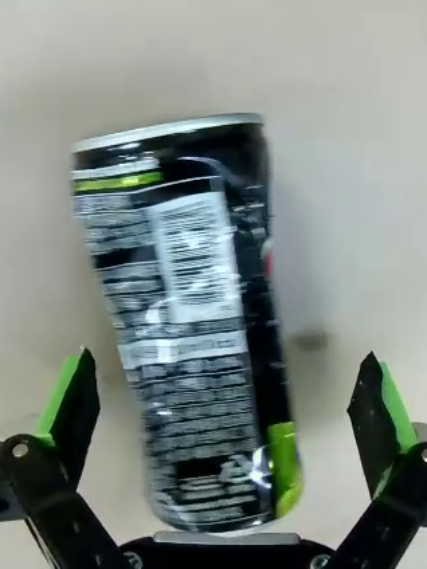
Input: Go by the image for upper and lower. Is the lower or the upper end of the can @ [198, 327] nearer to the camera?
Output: the upper end
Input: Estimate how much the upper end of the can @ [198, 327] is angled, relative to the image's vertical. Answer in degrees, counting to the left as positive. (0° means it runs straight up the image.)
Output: 9
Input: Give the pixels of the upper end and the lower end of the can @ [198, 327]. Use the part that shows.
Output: [167, 123] and [229, 530]
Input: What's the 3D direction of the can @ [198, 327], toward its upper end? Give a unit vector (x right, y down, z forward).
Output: [-0.14, -0.97, -0.22]
